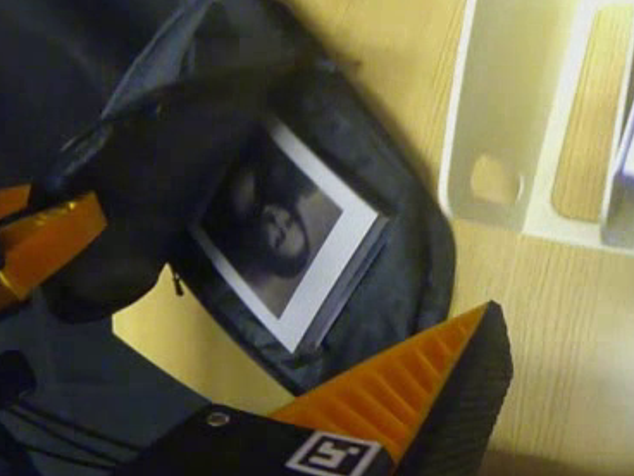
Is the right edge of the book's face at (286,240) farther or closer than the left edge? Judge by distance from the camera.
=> Closer
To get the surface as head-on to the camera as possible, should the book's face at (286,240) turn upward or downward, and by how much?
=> Turn it upward by 3°
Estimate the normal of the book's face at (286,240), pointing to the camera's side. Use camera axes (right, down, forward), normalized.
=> (-0.66, 0.04, -0.75)
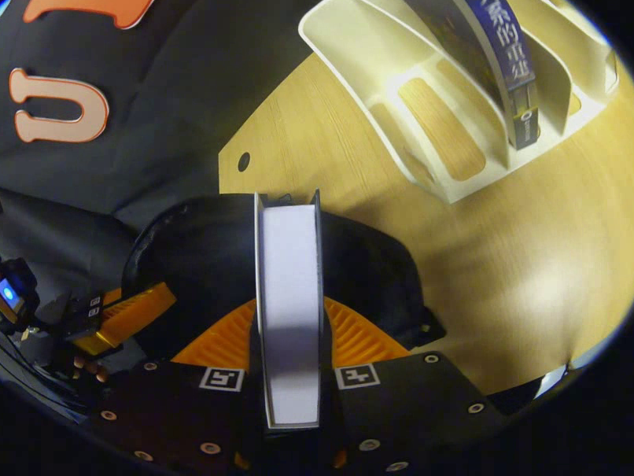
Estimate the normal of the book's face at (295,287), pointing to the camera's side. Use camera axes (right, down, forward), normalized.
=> (0.05, -0.18, -0.98)
